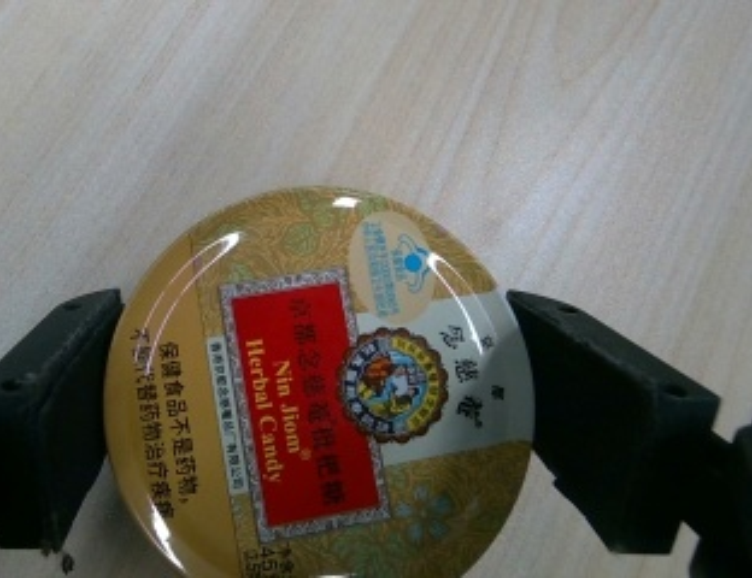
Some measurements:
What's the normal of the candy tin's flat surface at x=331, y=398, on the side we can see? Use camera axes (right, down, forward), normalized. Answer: x=0.26, y=-0.15, z=-0.95
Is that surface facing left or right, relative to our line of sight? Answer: right
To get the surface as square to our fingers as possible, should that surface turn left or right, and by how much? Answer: turn it 4° left
